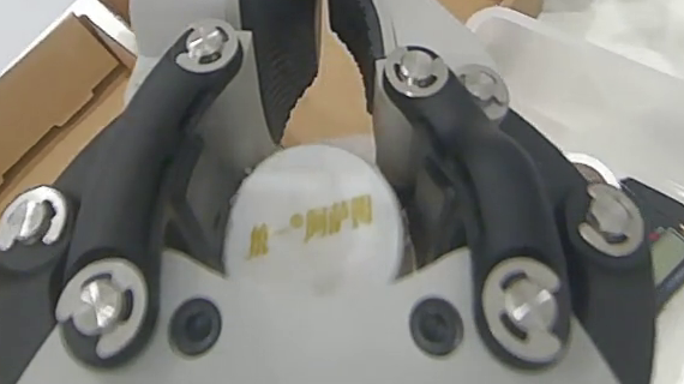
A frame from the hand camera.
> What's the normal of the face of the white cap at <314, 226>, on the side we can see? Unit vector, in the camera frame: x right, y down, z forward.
[-0.13, -0.41, -0.90]
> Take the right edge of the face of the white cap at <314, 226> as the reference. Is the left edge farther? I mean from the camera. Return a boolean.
true
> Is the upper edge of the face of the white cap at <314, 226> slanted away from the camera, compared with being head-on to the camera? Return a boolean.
true
